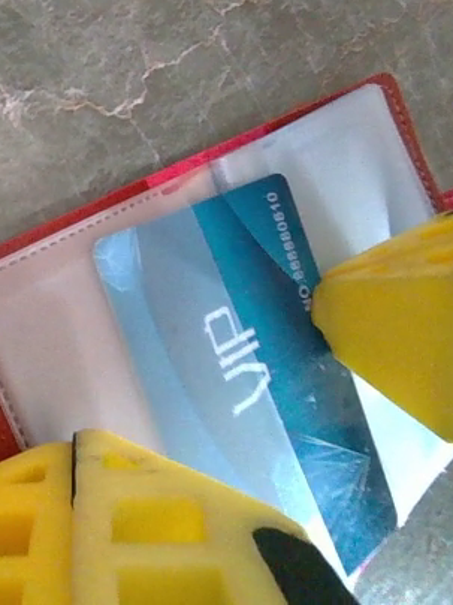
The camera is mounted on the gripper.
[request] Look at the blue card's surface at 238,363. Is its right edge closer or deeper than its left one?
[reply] Deeper.
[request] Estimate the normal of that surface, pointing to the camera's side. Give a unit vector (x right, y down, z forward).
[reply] x=0.65, y=-0.09, z=-0.75
